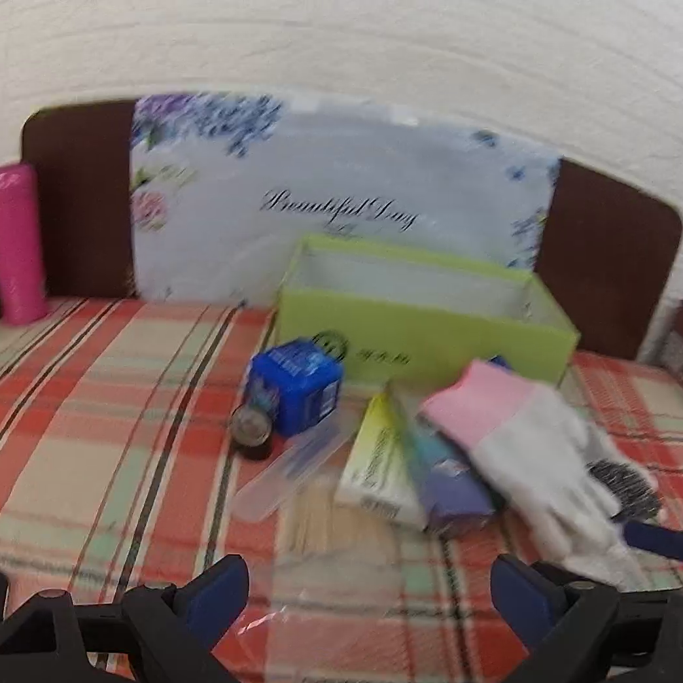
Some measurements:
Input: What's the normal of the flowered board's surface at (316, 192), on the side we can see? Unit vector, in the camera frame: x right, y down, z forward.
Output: (0.01, 0.46, -0.89)
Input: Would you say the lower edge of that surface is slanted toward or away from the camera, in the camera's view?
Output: Away.
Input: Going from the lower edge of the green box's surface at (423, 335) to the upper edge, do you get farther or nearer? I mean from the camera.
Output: Nearer.
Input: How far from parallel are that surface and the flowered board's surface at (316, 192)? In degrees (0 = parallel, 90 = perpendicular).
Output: 5 deg.
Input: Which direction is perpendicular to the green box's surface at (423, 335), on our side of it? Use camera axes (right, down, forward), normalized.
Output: (-0.05, 0.50, -0.87)
